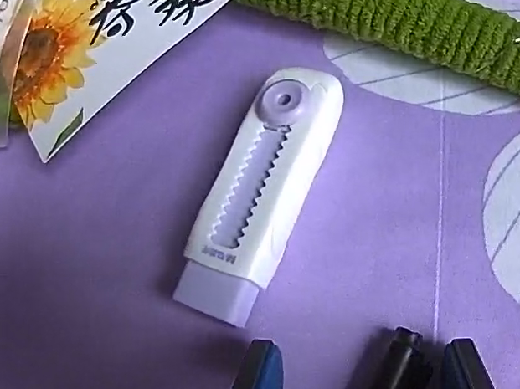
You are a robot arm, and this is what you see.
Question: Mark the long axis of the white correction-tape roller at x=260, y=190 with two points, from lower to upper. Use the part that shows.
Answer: x=208, y=315 and x=316, y=68

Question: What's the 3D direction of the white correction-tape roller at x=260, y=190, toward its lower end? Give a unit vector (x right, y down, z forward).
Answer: (-0.39, 0.89, -0.24)

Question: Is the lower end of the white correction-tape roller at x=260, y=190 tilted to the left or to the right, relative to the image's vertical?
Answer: to the left

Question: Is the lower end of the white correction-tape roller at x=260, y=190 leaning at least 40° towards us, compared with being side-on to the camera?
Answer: nope

